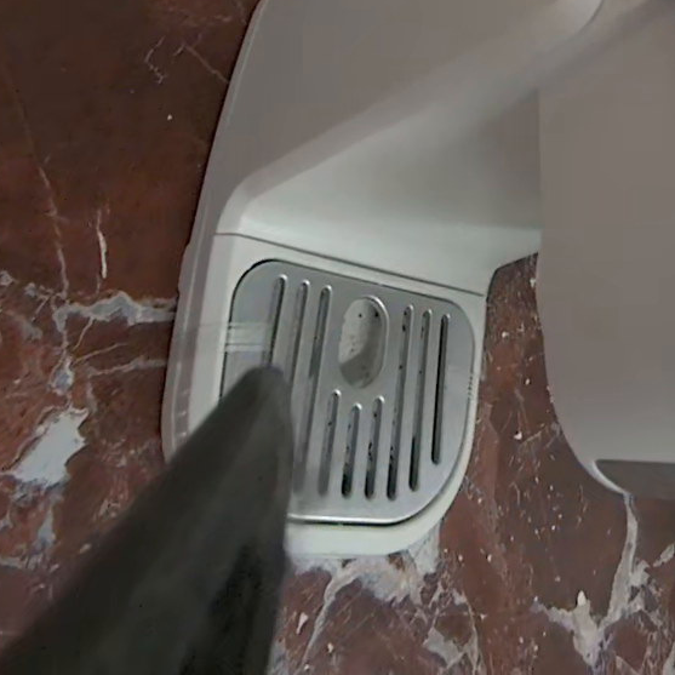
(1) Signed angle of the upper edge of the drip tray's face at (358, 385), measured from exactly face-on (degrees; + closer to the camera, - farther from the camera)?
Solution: -6
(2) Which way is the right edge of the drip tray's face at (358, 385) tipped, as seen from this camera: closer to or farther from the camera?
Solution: farther
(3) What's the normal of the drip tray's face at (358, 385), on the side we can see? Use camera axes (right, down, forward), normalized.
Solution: (0.50, -0.12, -0.85)
